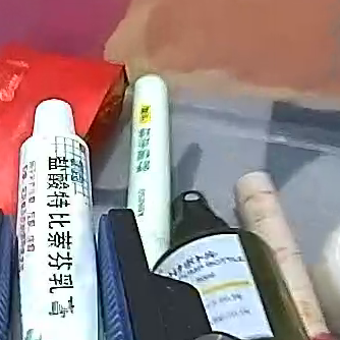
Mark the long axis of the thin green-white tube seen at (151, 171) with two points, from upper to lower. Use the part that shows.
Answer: (149, 75) and (152, 266)
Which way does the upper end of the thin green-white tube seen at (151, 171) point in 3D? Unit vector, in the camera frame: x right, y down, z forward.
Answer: x=-0.03, y=-0.74, z=0.67
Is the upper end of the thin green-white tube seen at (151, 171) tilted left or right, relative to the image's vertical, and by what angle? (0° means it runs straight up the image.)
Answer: 1° left
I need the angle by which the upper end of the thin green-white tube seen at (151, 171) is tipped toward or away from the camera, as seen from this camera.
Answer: 43° away
